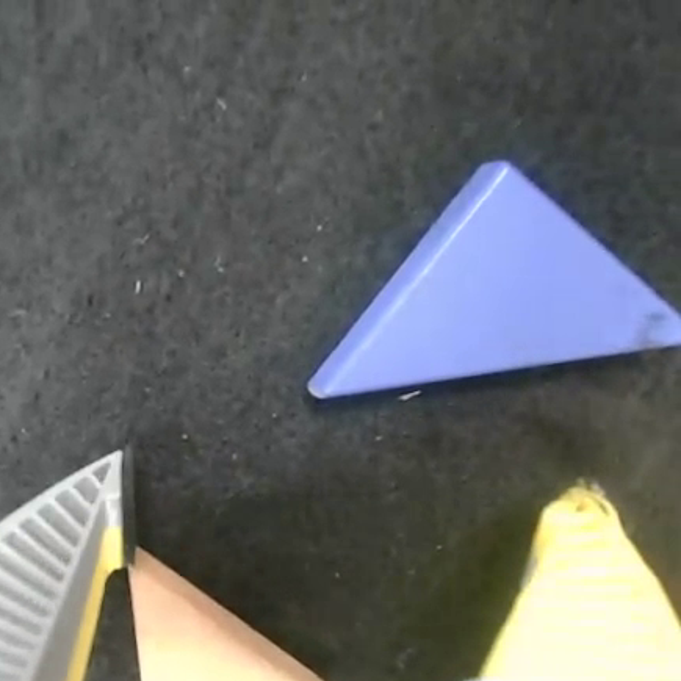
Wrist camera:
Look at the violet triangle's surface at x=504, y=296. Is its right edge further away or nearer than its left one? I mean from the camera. further away
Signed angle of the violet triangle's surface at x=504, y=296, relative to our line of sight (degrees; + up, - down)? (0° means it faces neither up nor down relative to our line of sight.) -8
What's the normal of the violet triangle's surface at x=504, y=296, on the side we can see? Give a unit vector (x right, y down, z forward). (0.31, 0.18, -0.93)
